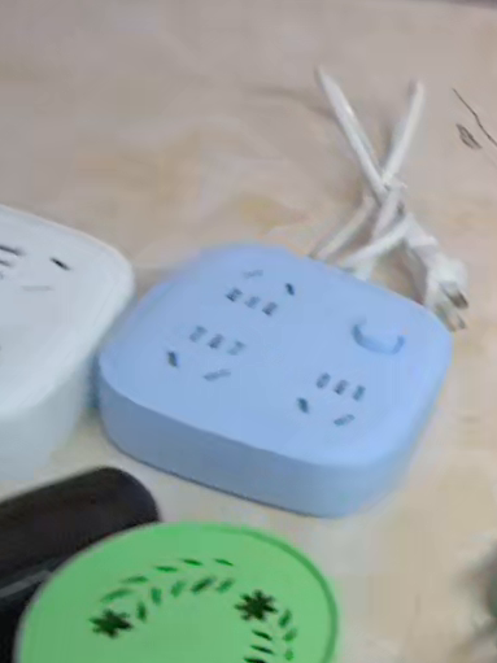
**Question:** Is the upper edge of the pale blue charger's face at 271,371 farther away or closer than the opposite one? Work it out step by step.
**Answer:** Normal (right, down, forward): [0.07, -0.74, -0.67]
Result: Farther away.

